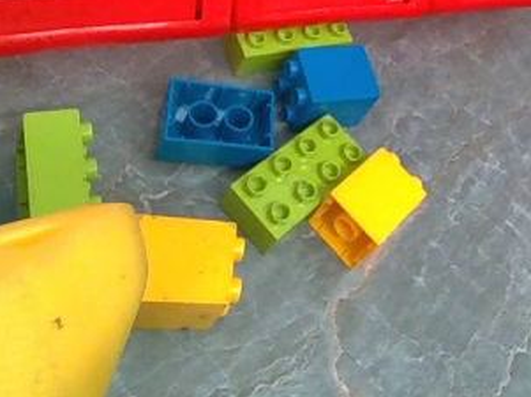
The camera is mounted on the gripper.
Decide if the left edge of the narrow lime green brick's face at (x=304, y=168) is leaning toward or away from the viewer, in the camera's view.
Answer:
toward
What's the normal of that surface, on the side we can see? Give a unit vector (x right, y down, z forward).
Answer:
(0.33, -0.35, -0.88)
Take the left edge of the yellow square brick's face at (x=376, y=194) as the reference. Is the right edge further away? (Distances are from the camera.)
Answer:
yep
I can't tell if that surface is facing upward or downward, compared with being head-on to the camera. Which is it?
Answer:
up
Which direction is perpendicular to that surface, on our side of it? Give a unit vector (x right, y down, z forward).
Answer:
(0.28, -0.35, -0.89)
